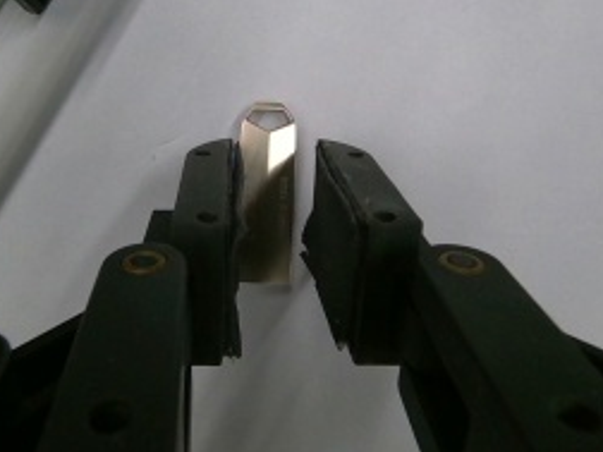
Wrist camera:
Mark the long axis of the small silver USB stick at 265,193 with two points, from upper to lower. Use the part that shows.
267,103 and 262,282
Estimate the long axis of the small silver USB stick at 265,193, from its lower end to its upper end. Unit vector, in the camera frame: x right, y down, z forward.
(0.04, -0.99, -0.14)
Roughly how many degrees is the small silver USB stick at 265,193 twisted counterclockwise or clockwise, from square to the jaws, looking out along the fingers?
2 deg CW
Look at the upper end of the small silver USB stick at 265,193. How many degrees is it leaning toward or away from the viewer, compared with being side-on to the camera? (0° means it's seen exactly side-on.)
5 deg toward
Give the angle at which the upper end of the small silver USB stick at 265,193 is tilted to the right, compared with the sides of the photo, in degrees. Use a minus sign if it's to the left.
2
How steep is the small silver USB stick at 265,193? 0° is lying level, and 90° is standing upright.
6 deg
